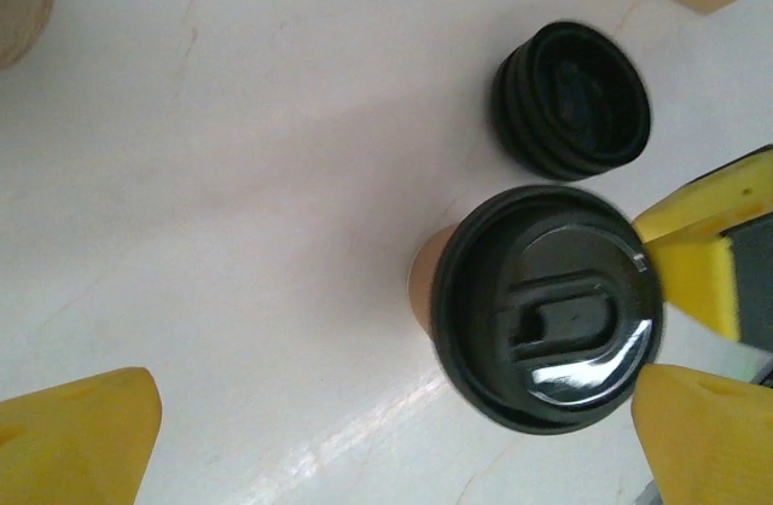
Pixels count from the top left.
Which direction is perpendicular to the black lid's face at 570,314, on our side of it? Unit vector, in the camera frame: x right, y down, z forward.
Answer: (0.35, 0.05, -0.93)
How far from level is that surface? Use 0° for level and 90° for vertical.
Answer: 7 degrees
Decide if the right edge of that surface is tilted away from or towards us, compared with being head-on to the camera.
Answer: Away
